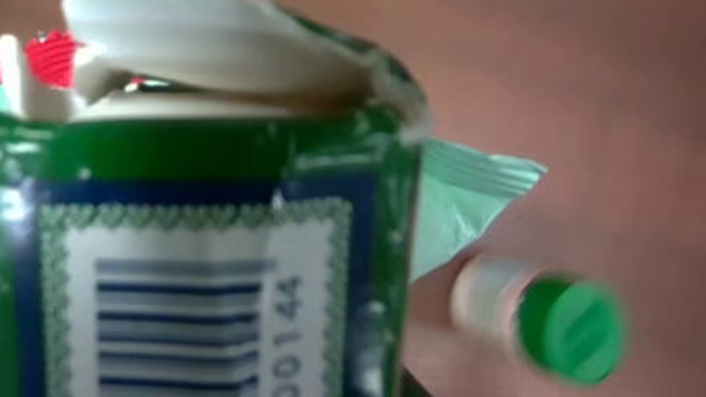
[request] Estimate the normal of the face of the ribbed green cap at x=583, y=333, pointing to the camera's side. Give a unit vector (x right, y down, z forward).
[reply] [0.53, 0.09, -0.84]
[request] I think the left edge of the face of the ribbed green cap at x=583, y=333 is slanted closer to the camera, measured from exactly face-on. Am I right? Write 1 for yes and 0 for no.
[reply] 1
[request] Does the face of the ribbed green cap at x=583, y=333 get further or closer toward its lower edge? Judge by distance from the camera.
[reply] further
